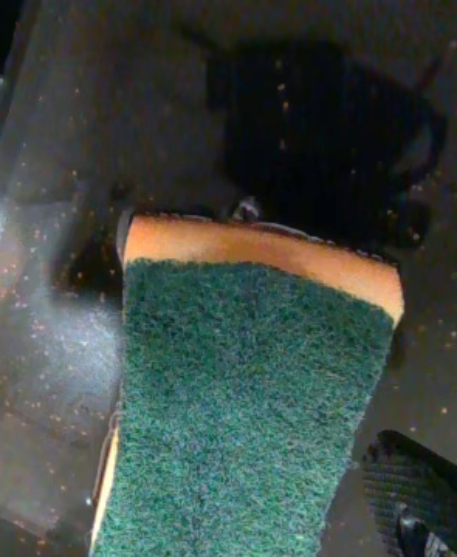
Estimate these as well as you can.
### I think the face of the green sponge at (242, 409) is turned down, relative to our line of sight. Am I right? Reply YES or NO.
YES

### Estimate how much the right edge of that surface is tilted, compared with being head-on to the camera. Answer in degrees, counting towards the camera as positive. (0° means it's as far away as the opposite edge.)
0

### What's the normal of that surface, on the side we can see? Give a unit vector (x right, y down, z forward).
x=-0.01, y=0.28, z=-0.96

